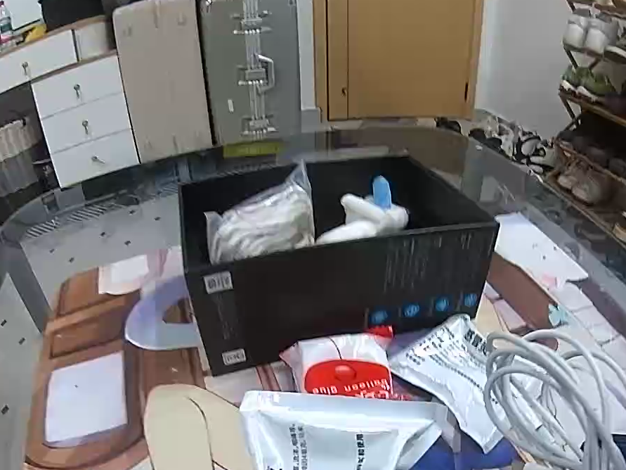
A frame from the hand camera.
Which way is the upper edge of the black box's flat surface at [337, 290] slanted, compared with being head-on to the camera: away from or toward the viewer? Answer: toward the viewer
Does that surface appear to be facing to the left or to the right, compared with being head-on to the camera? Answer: to the right
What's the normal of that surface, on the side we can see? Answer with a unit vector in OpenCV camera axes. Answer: (0.28, 0.47, -0.84)
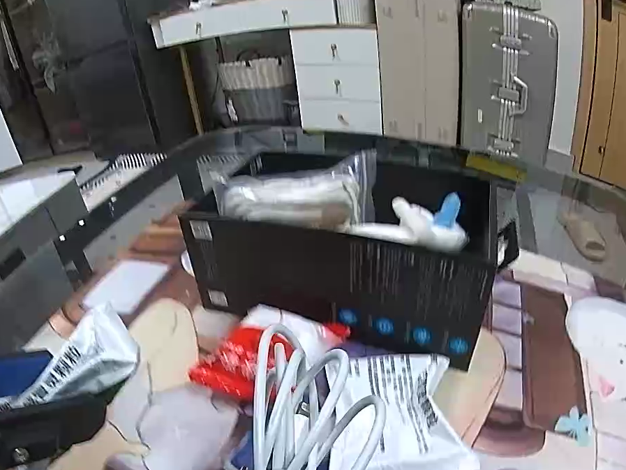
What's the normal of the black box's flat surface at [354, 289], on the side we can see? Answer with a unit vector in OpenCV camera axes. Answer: (-0.34, 0.47, -0.81)
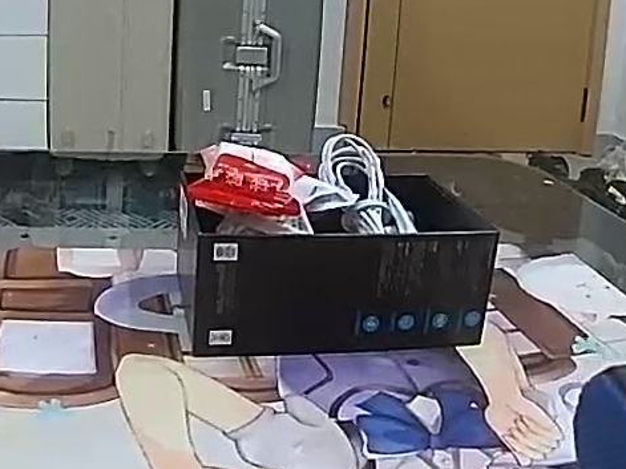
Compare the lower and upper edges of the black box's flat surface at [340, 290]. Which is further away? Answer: the lower edge
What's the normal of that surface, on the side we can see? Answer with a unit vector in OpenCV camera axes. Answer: (0.23, 0.35, -0.91)
